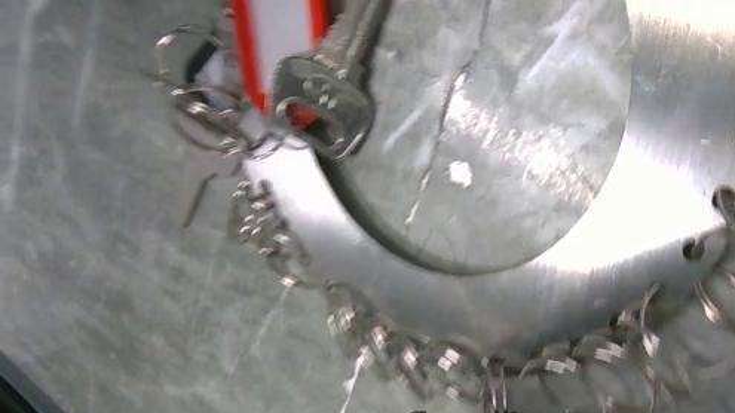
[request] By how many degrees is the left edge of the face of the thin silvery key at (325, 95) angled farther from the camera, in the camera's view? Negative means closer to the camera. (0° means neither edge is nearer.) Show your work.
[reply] Normal (right, down, forward): x=-0.11, y=0.39, z=-0.91
Result: 10
